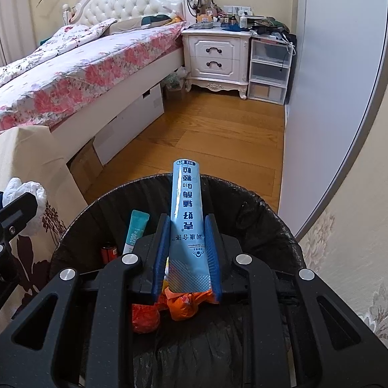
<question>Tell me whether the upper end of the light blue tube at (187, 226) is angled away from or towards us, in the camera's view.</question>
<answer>Away.</answer>
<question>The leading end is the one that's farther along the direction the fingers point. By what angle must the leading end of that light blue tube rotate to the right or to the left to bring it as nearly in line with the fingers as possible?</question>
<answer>Turn it right by 3 degrees.</answer>
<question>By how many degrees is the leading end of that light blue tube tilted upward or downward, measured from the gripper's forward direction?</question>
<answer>Up by 35 degrees.</answer>
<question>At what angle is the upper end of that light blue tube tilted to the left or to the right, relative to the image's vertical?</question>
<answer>Left by 3 degrees.</answer>
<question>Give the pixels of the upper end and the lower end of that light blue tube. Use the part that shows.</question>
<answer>(184, 159) and (190, 292)</answer>
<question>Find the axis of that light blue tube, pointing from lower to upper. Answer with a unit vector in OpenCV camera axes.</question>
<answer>[-0.06, -0.83, 0.55]</answer>
